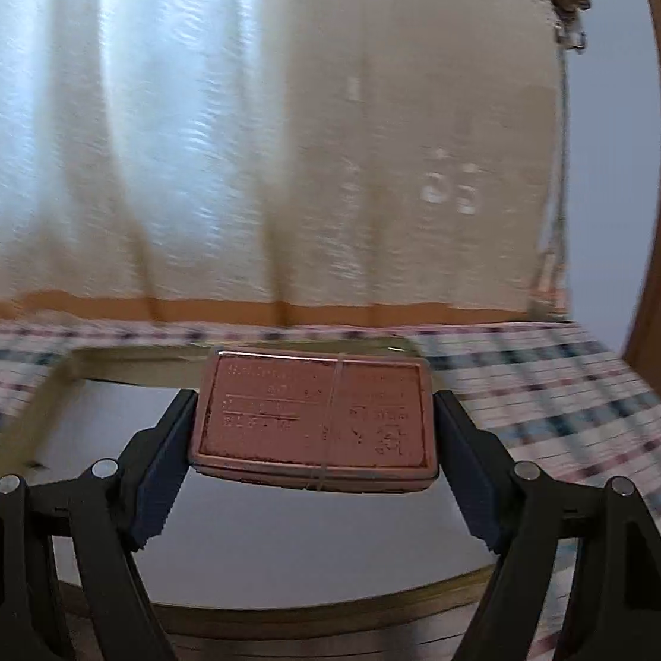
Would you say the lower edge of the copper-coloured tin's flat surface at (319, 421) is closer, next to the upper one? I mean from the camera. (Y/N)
Y

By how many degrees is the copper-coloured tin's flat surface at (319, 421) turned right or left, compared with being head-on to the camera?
Right by 2 degrees.

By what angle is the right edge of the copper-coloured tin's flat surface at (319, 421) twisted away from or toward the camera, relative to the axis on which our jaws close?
Away from the camera by 1 degree.

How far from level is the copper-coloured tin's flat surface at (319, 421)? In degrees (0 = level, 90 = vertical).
24 degrees.

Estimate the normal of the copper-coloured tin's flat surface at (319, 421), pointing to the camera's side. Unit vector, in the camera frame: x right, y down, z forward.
[0.05, -0.60, -0.80]

